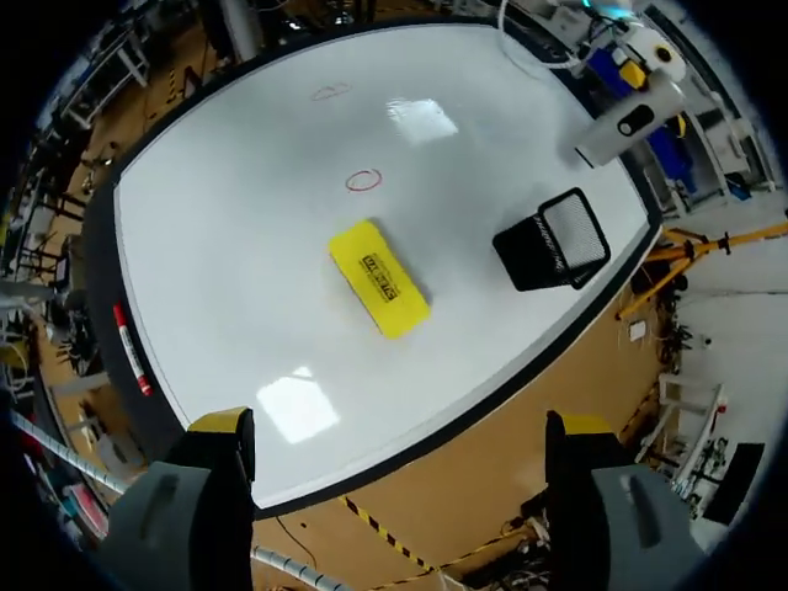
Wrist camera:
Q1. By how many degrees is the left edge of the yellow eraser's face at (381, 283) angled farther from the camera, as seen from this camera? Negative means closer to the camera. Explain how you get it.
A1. Normal (right, down, forward): (0.08, -0.04, -1.00)
Result: -2

